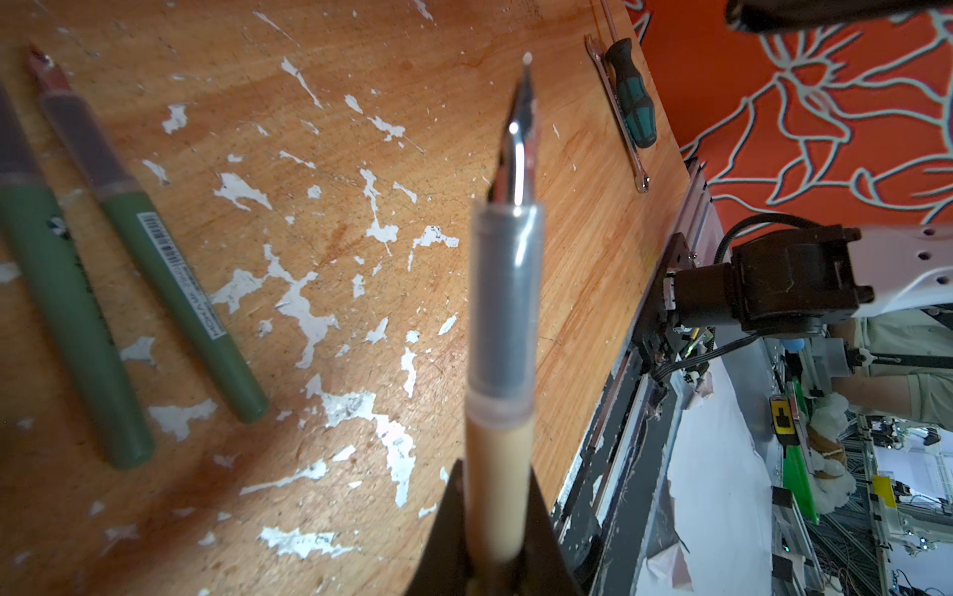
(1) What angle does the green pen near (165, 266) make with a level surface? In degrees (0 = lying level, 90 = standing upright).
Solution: 1 deg
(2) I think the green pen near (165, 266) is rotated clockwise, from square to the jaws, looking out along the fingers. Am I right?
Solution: no
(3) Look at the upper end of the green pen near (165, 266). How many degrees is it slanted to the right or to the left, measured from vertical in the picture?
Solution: left by 31 deg
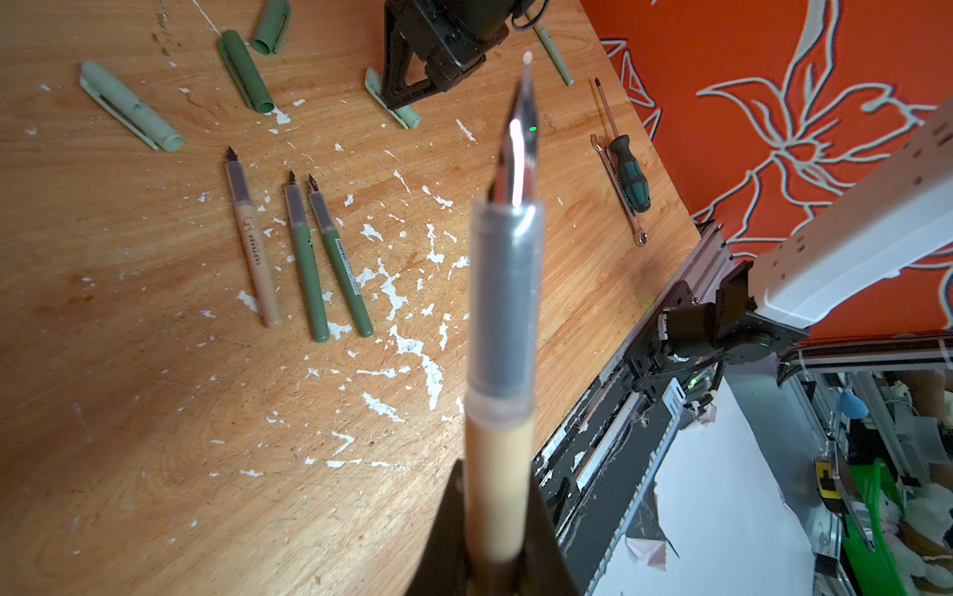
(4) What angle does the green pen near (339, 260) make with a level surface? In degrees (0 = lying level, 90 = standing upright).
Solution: 1 deg
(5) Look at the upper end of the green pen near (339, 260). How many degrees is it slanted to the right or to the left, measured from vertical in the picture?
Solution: left by 21 deg
